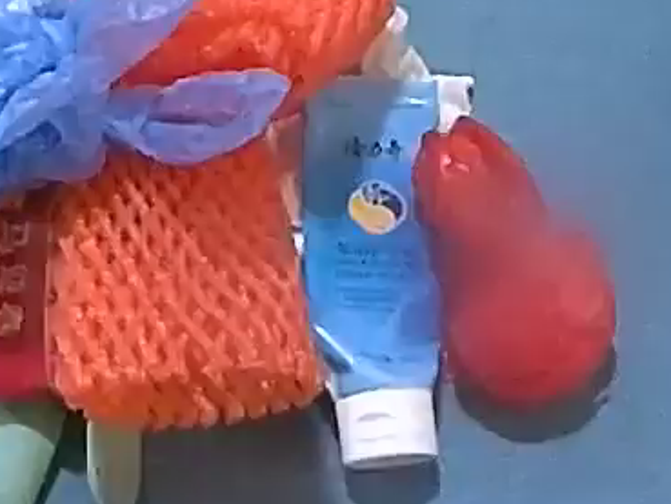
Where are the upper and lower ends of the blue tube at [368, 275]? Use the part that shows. [348, 79] and [389, 468]
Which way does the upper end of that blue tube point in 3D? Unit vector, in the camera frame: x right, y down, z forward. x=-0.08, y=-0.94, z=0.32
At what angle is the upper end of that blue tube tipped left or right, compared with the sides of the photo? 6 degrees left
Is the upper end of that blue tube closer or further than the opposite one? Further
